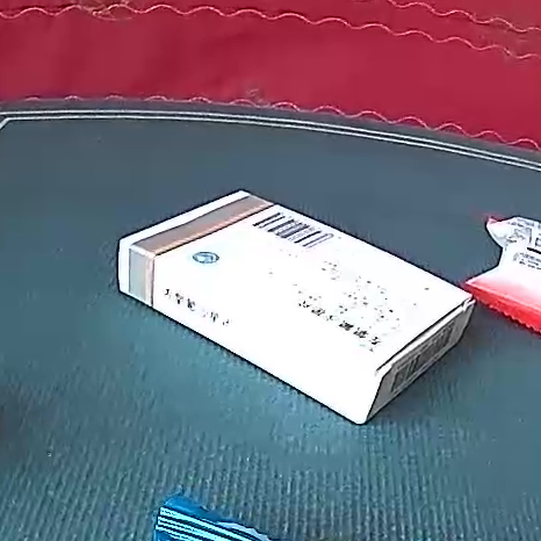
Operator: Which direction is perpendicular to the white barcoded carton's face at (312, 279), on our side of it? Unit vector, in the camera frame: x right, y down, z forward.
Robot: [0.09, -0.86, -0.50]
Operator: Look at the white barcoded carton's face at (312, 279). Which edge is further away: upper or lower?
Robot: the upper edge
